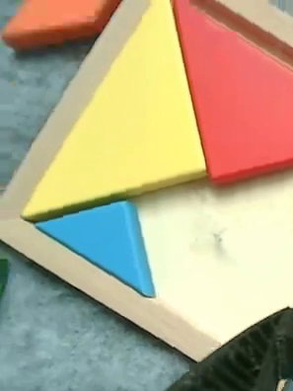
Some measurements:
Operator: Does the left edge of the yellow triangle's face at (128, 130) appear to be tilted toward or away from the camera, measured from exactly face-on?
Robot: Away
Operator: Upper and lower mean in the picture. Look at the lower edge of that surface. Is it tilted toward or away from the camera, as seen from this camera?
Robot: Toward
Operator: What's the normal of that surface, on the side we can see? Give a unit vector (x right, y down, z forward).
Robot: [-0.35, -0.13, -0.93]
